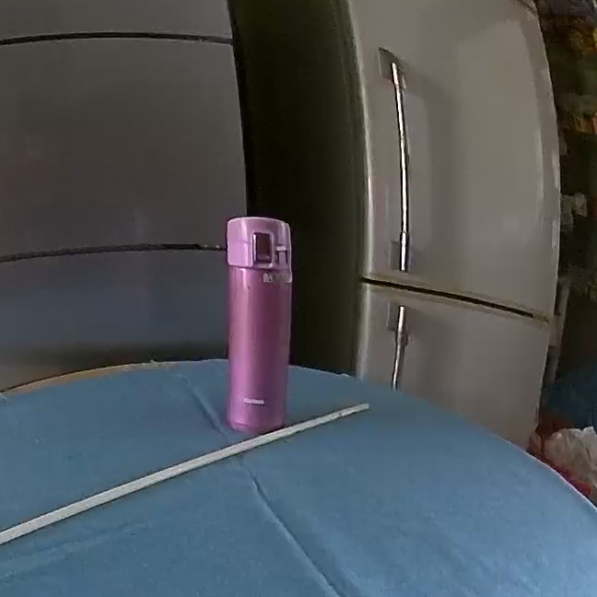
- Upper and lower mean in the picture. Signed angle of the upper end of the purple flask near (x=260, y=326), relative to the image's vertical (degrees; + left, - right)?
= 1
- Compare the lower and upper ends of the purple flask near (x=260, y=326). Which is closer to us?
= upper
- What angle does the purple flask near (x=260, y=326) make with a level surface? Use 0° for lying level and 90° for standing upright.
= 87 deg
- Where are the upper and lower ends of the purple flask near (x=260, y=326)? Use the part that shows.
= (x=254, y=217) and (x=259, y=436)
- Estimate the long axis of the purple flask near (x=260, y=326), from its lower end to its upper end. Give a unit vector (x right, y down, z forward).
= [0.04, -0.98, -0.20]
